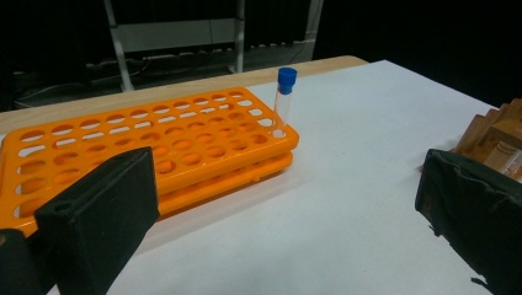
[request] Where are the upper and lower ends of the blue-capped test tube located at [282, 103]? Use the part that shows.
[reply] [288, 67] and [276, 137]
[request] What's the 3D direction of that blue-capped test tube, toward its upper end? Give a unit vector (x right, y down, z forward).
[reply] [0.08, -0.70, -0.71]
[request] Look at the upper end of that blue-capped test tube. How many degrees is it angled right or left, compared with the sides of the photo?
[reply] right by 10 degrees
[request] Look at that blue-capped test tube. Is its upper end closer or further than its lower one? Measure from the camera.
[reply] closer
